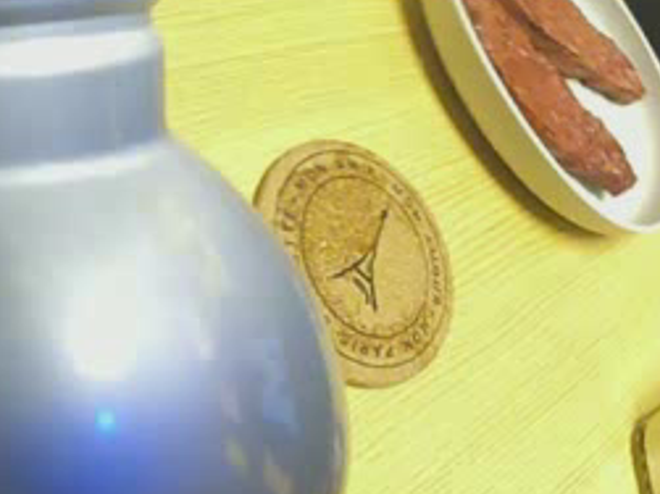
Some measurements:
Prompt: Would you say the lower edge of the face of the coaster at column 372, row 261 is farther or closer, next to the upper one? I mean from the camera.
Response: closer

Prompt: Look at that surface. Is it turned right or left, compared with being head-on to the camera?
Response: right

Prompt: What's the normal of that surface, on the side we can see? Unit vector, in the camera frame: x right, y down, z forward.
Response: (0.56, -0.32, -0.77)

